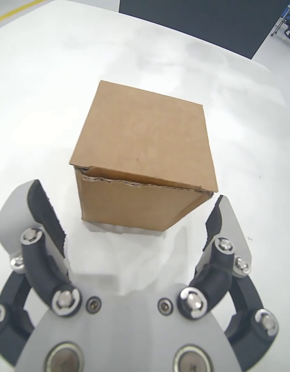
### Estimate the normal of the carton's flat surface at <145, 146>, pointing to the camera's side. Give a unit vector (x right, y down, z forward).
(0.19, -0.51, -0.84)

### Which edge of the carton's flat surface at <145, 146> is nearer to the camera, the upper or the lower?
the lower edge

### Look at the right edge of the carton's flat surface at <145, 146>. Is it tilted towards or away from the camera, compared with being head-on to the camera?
away from the camera

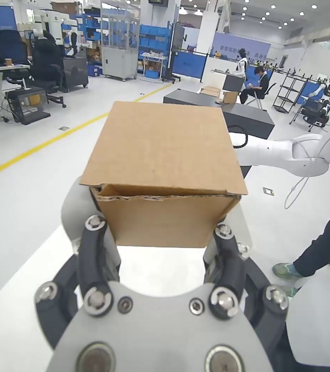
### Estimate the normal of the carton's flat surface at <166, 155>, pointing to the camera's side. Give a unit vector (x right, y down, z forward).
(0.06, -0.58, -0.81)

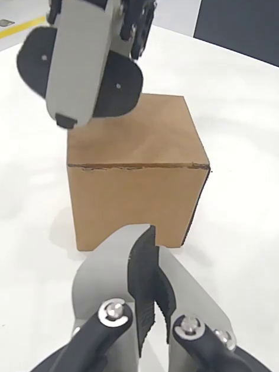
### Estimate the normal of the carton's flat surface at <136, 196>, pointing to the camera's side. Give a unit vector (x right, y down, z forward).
(0.13, 0.62, -0.78)

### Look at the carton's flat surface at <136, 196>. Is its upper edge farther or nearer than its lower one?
nearer

